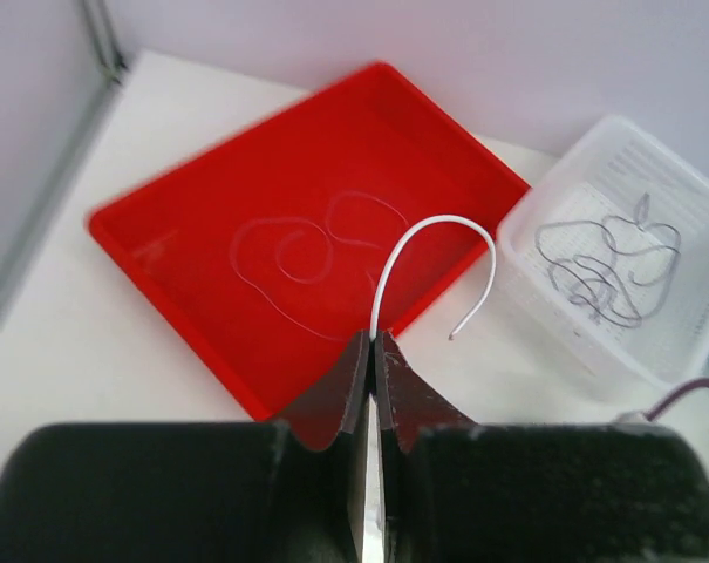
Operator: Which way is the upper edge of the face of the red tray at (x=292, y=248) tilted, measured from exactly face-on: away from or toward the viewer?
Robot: Away
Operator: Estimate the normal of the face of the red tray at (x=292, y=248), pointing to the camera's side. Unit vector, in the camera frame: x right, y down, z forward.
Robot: [0.19, -0.43, -0.88]
